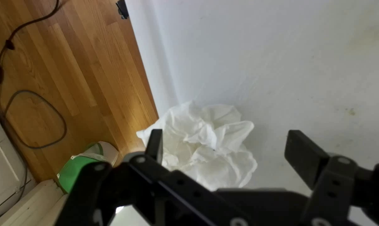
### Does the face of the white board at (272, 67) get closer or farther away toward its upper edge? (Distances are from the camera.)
Closer

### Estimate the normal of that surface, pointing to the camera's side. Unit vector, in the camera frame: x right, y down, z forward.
(-0.06, 0.32, -0.95)

